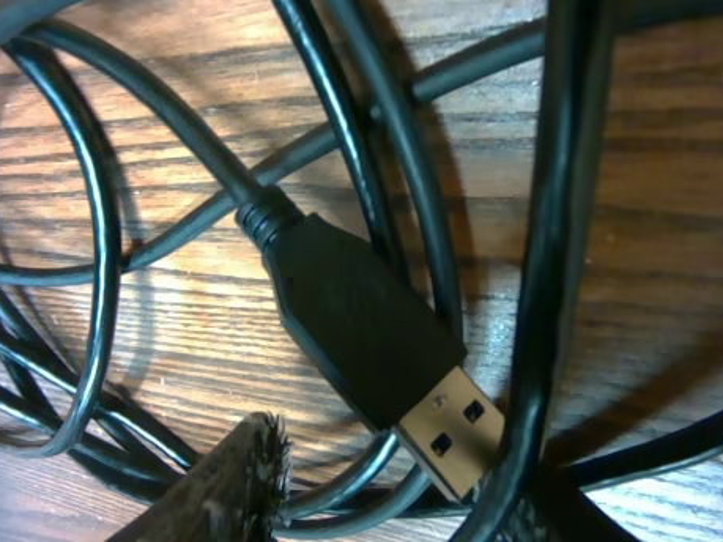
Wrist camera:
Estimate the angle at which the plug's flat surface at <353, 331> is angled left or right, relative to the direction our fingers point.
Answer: Right by 5 degrees
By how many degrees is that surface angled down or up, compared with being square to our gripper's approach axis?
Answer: Up by 36 degrees
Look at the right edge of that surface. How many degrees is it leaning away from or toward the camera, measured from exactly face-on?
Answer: 0 degrees
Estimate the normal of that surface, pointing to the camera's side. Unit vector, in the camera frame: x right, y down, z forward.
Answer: x=0.01, y=-0.17, z=-0.99
